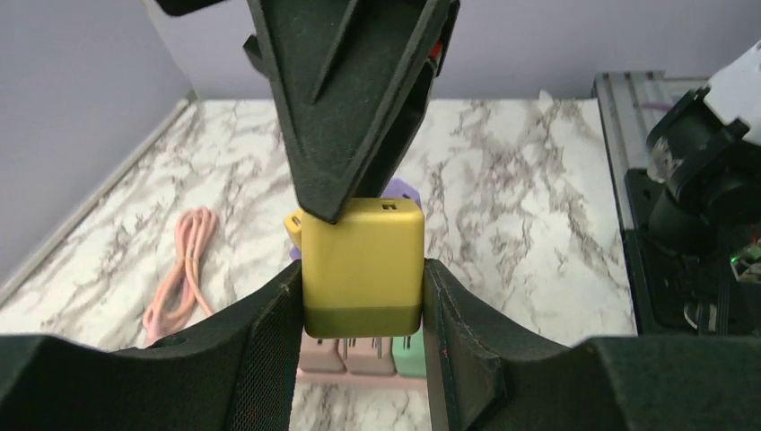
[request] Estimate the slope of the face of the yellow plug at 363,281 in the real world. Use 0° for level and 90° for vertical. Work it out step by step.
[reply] Normal (right, down, forward): (0.06, 0.22, -0.97)
Up: (-0.16, -0.66, -0.74)
Result: 56°
